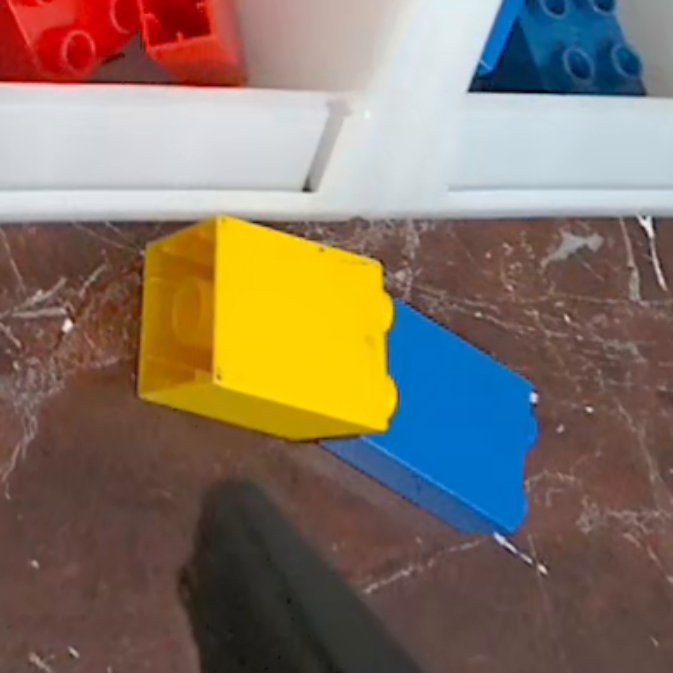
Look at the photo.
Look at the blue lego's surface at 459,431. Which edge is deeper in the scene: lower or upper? the upper edge
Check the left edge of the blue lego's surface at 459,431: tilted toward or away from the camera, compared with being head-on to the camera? toward the camera
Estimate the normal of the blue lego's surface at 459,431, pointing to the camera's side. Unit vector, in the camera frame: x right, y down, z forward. x=0.58, y=-0.16, z=-0.80
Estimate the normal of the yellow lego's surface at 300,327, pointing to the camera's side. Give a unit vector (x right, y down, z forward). x=0.58, y=-0.16, z=-0.80
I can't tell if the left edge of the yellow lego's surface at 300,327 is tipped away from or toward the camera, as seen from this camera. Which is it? toward the camera
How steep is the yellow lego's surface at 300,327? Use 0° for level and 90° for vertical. 0°
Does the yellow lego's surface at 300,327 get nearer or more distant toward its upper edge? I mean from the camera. more distant
